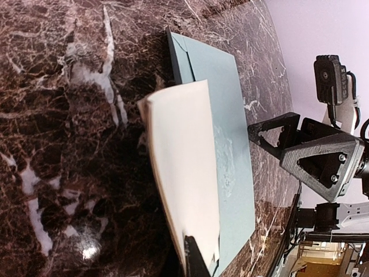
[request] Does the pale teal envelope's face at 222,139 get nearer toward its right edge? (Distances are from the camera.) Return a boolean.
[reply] false
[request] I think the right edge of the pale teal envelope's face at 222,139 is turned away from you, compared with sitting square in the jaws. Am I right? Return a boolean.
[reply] true
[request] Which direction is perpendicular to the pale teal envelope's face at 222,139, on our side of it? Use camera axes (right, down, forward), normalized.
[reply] x=0.78, y=-0.07, z=-0.62
